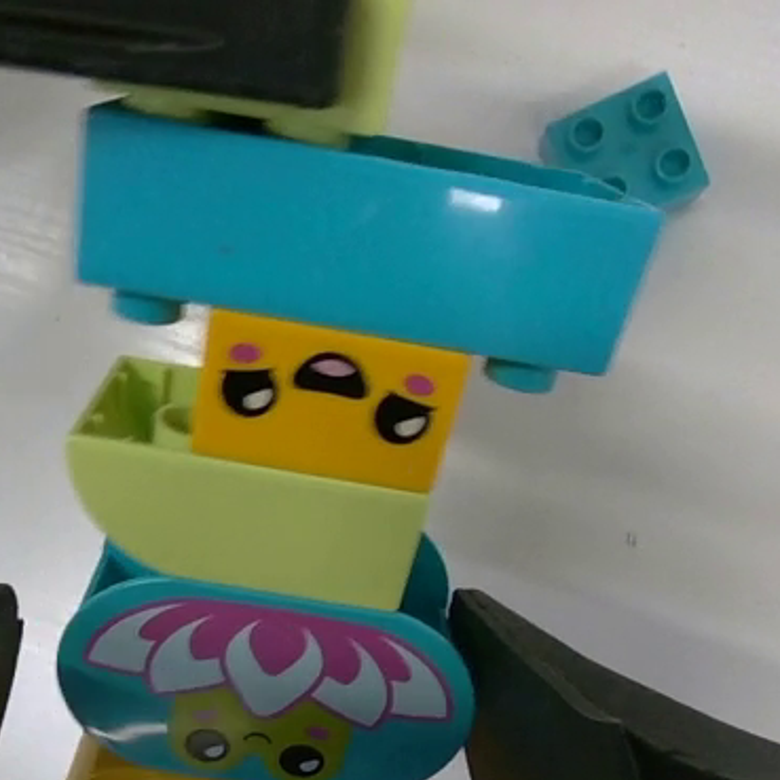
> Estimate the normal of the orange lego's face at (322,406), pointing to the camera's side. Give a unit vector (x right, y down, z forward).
x=-0.01, y=0.46, z=-0.89
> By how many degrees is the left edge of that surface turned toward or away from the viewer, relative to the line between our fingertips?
7 deg away
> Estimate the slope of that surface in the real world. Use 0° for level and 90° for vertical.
31 deg
